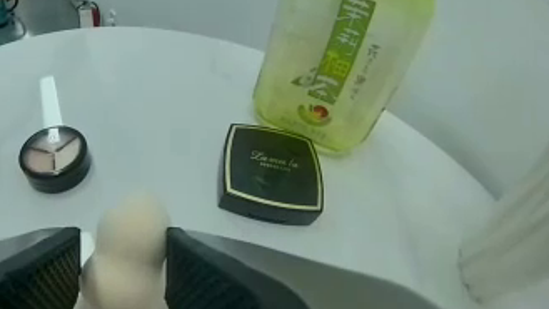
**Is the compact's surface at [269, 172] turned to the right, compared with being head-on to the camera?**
yes

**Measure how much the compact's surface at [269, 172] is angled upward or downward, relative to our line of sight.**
37° upward

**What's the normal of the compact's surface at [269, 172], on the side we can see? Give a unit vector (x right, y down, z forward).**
x=0.33, y=-0.62, z=-0.71

